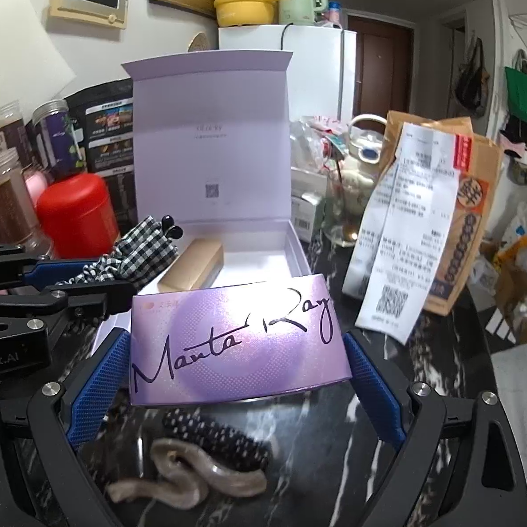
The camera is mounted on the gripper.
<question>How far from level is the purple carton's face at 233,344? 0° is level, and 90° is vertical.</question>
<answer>17°</answer>
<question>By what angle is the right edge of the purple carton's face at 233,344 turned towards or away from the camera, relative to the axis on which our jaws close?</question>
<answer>Towards by 3°</answer>
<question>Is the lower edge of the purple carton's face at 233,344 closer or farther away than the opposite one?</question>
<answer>Closer</answer>
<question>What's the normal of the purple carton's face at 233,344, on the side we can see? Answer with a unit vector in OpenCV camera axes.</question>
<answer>(0.03, -0.54, -0.84)</answer>
